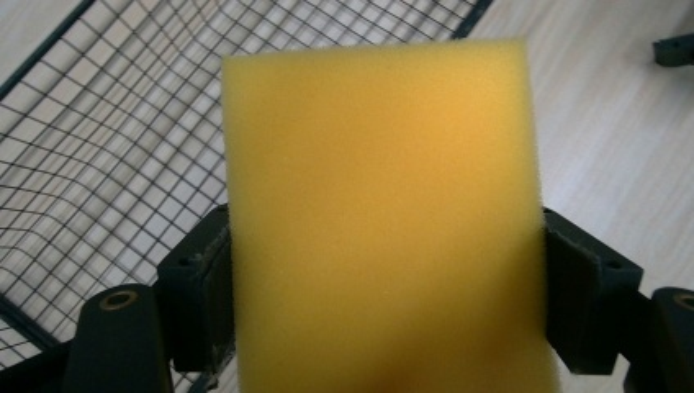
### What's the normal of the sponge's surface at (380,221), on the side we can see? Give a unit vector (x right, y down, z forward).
[0.02, -0.03, -1.00]

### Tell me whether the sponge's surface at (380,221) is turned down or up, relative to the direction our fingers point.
Up.

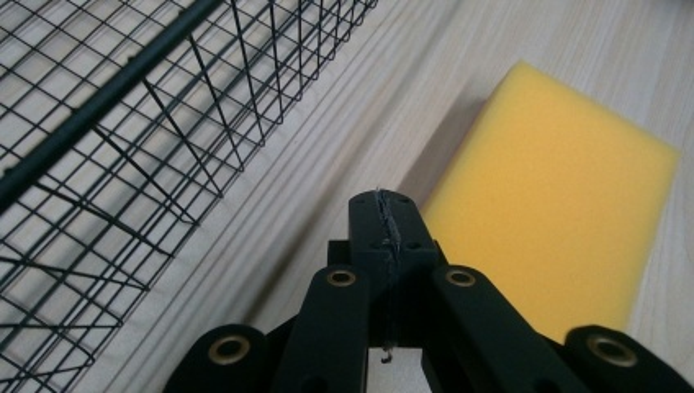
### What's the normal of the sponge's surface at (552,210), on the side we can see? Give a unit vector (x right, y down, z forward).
[0.09, -0.34, -0.94]

